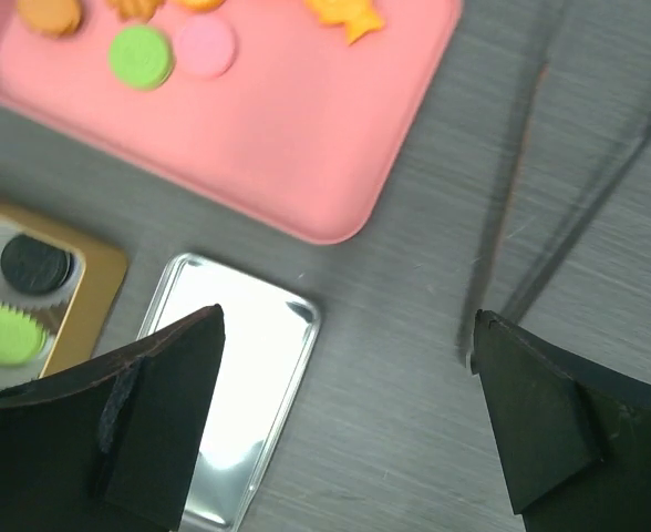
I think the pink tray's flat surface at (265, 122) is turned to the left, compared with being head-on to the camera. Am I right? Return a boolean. True
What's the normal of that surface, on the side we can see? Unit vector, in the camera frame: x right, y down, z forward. (-0.08, 0.02, -1.00)
